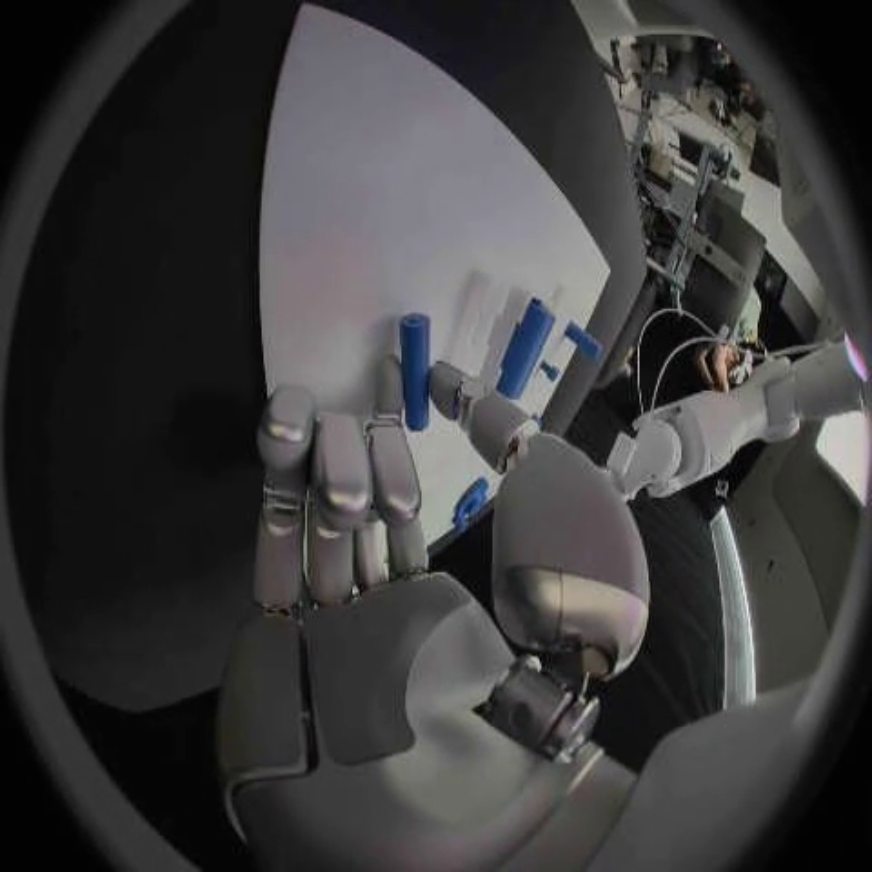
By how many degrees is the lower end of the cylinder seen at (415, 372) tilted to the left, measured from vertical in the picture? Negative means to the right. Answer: -3
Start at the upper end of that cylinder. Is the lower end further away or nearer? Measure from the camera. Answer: Further away.
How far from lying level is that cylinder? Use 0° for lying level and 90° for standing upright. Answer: 4°.
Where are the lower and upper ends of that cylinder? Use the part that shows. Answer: (418, 429) and (412, 313)
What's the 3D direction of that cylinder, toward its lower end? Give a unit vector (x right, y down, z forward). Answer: [0.00, 0.68, 0.73]
